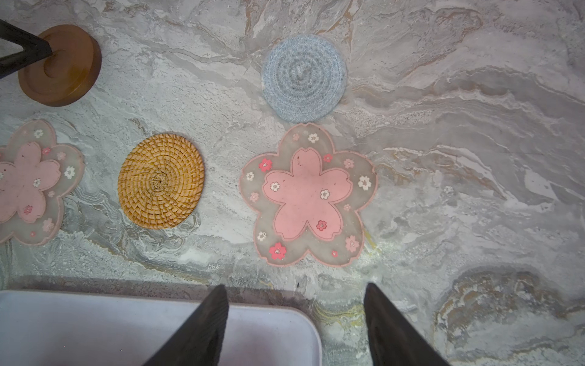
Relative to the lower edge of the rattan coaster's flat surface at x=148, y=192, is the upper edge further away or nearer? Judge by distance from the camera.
further away
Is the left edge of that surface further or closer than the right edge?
further
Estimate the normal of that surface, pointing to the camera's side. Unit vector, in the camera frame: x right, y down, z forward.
[-0.08, -0.14, -0.99]
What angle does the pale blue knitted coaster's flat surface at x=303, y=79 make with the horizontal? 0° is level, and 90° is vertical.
2 degrees
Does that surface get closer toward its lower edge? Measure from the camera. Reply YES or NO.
YES
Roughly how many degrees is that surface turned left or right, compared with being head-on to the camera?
0 degrees
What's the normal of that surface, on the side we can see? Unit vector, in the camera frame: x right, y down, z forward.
[-0.04, -0.17, -0.98]
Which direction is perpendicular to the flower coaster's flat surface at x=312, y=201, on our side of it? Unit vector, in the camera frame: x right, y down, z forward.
[-0.08, -0.16, -0.98]
